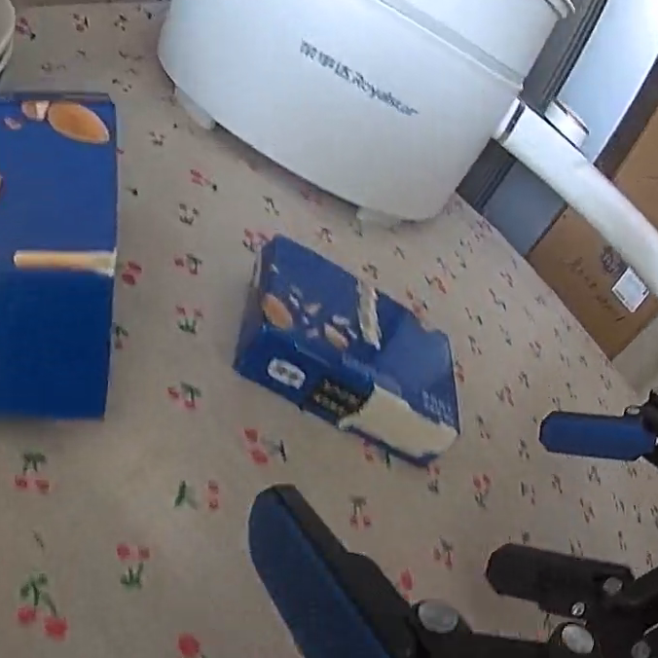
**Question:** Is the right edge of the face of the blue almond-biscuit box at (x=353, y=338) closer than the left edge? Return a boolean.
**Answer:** False

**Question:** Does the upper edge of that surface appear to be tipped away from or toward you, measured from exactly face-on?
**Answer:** Away

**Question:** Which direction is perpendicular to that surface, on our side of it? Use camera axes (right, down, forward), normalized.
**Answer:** (0.54, -0.64, -0.55)

